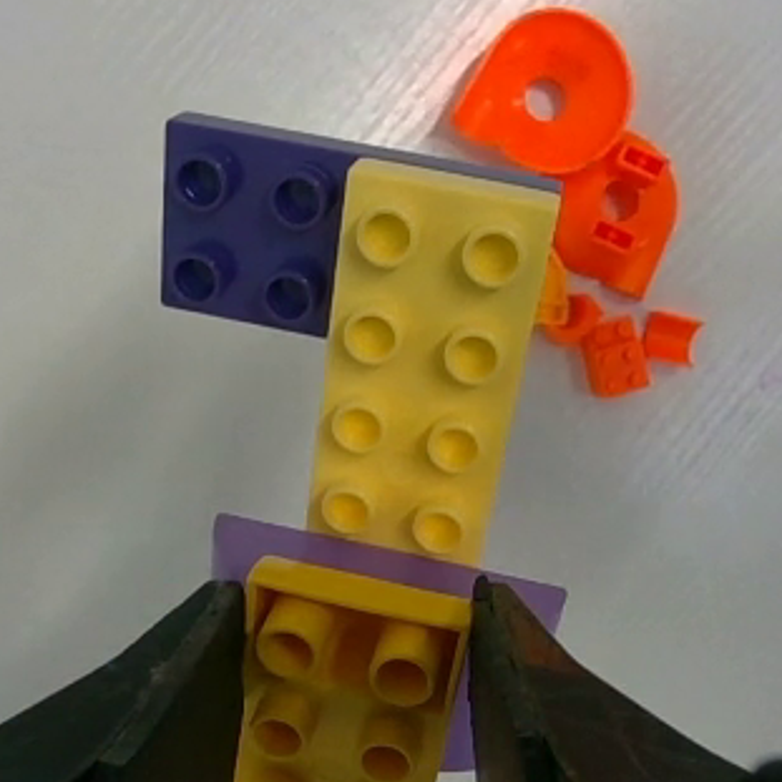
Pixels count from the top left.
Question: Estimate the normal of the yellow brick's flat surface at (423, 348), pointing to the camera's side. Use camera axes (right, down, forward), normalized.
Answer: x=-0.11, y=0.33, z=-0.94

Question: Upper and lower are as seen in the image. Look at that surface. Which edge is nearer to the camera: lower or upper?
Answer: The upper edge

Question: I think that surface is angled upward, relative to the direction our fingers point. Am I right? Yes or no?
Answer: Yes

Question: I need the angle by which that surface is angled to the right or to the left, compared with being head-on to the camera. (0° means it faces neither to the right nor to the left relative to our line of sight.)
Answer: 5° to the left

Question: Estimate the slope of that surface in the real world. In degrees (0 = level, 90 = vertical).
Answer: 21°

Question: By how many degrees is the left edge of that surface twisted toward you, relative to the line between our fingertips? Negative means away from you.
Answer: -6

